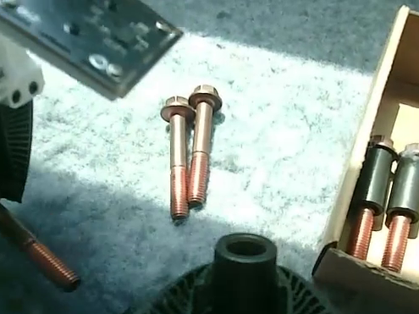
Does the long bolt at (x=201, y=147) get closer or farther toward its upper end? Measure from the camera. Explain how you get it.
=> Ends: upper (x=207, y=85); lower (x=196, y=207)
Axis, lower to upper (right, down, forward): [0.09, -0.88, 0.47]
Result: Farther
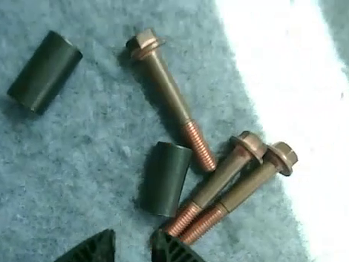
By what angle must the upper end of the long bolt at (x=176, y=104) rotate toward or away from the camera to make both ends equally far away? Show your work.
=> Ends: upper (x=138, y=33); lower (x=212, y=170)
Axis, lower to upper (right, down, forward): [-0.48, -0.86, -0.18]
Result: Turn it 7° away from the camera
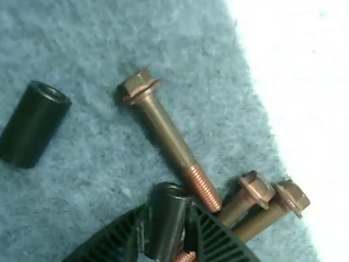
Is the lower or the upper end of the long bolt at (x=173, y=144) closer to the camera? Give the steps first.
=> Ends: lower (x=218, y=210); upper (x=128, y=77)
Axis, upper to lower (right, down, forward): [0.53, 0.80, 0.27]
Result: The upper end
